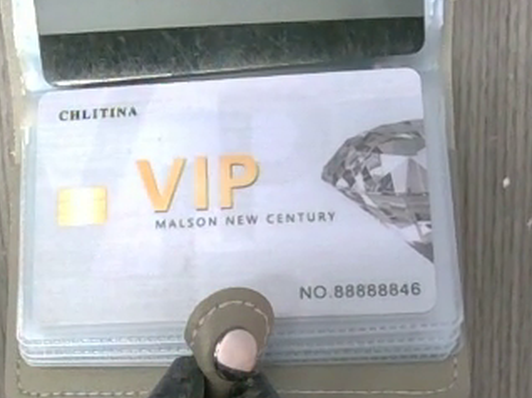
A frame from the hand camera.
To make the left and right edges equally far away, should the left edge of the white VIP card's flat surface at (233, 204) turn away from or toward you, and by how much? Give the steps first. Normal (right, down, forward): (-0.06, -0.20, -0.98)
Result: Turn it toward me by 6 degrees.
